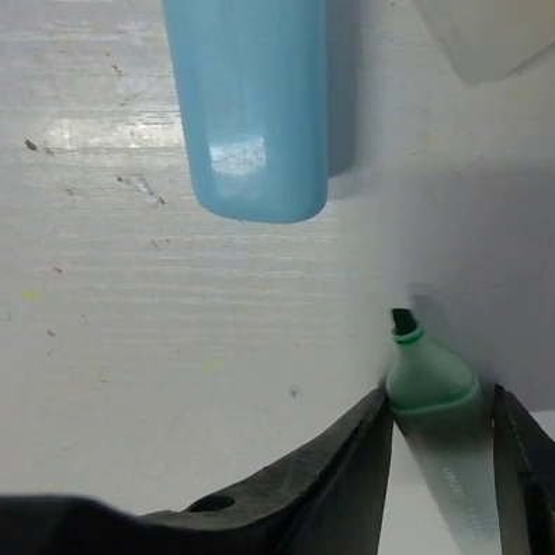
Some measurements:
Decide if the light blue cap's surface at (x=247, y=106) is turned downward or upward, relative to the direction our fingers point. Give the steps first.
Normal (right, down, forward): [-0.14, 0.44, -0.88]
Fingers: [0.22, -0.70, 0.68]
Result: up
